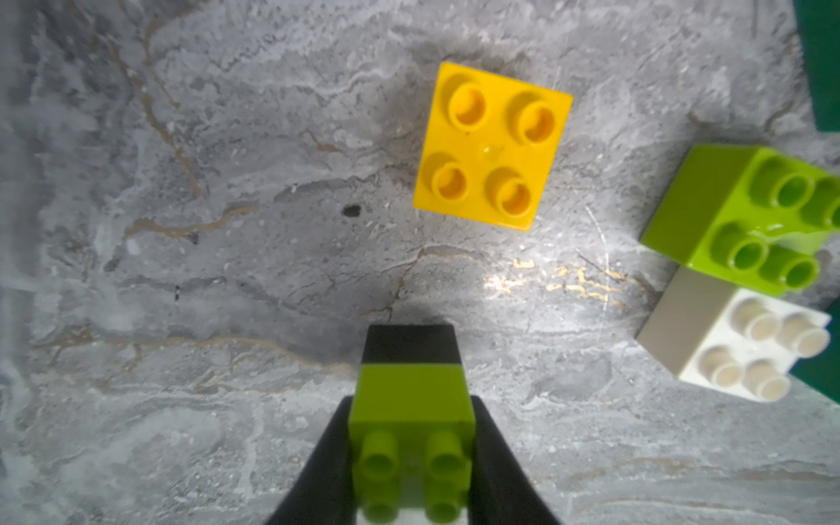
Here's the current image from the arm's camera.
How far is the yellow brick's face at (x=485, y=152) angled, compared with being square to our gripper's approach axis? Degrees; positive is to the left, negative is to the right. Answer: 2
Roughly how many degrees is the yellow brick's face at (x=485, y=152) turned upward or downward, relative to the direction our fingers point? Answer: 5° up
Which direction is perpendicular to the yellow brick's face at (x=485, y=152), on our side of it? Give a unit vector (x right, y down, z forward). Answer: x=-0.02, y=0.41, z=-0.91
